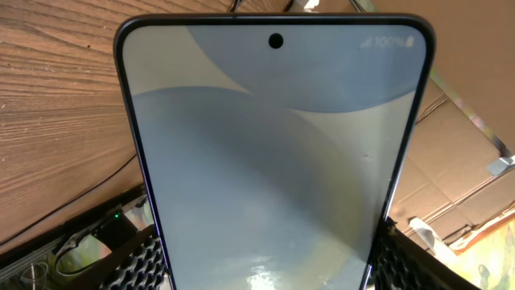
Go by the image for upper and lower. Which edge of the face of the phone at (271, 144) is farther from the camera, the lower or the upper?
Lower.

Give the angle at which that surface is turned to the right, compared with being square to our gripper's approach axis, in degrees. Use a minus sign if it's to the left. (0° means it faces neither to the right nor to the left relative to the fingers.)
-1

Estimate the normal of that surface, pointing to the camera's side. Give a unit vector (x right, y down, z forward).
[-0.02, 0.43, -0.90]

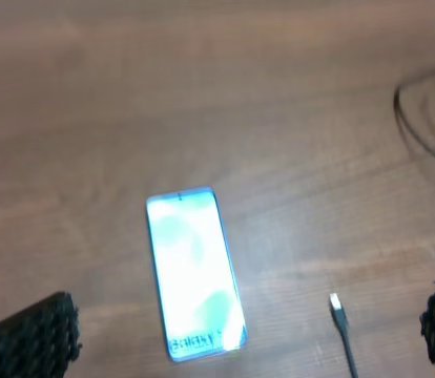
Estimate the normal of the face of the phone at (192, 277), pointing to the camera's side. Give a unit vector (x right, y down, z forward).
[0.02, -0.35, -0.94]

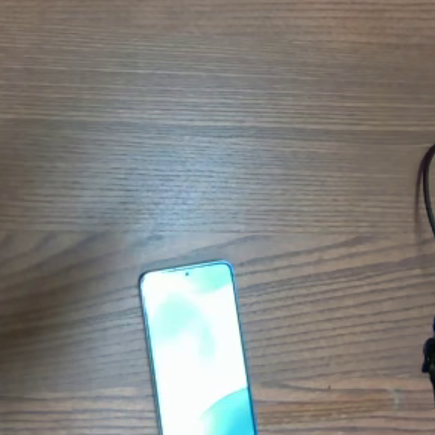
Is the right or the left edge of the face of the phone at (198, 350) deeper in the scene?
Right.

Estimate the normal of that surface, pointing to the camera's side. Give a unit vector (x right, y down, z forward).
[0.25, -0.01, -0.97]

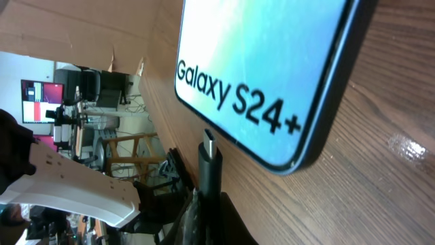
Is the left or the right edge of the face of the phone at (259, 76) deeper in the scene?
Left.

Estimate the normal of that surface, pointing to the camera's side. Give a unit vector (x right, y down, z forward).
[-0.81, -0.01, -0.58]

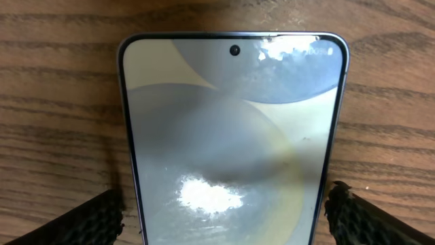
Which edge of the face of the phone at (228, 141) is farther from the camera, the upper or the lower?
Lower.

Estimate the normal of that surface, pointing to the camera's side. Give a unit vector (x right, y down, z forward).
[0.05, 0.30, -0.95]

